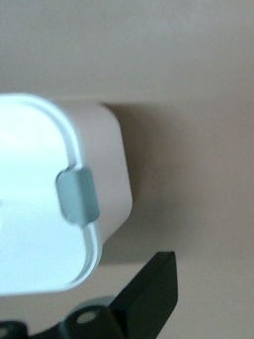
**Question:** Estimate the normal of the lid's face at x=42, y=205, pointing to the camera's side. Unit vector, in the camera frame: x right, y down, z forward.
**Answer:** x=-0.44, y=0.28, z=-0.86

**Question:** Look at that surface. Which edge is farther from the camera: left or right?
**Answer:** The left edge

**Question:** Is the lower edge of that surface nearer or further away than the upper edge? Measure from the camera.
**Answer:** Further away

